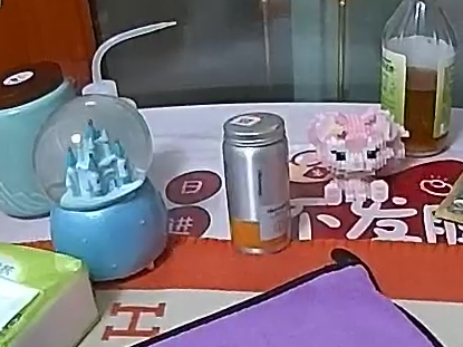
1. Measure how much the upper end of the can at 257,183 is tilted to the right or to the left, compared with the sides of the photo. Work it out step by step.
Ends: upper 252,112; lower 263,254
Result: to the left by 5°
